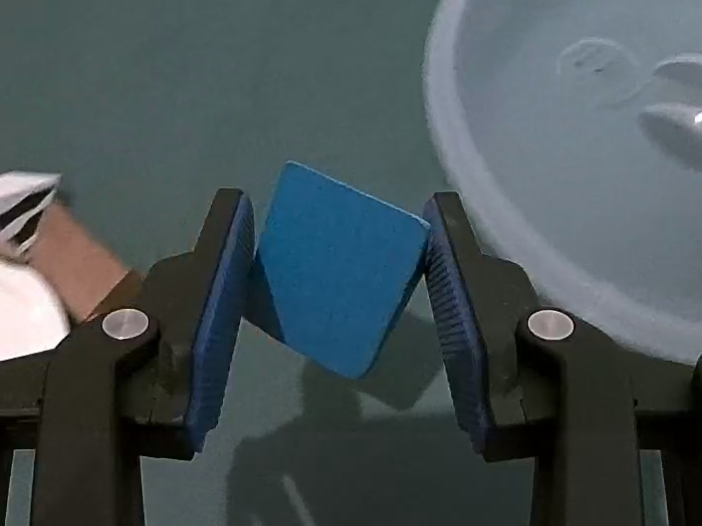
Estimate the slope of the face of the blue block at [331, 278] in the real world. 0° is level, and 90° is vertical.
31°
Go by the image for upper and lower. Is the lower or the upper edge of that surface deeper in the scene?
lower
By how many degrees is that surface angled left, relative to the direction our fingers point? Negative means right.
19
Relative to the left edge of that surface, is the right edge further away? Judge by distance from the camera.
no
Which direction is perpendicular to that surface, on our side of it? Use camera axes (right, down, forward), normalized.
x=-0.24, y=0.13, z=-0.96
